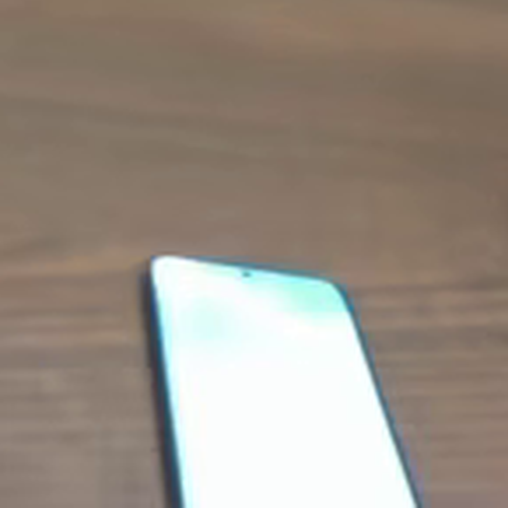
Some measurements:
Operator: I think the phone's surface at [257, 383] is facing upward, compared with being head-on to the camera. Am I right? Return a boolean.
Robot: true
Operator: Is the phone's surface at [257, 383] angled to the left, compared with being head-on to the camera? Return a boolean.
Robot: false
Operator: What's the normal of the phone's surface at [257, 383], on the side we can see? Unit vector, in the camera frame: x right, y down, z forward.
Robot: (0.29, -0.74, -0.61)
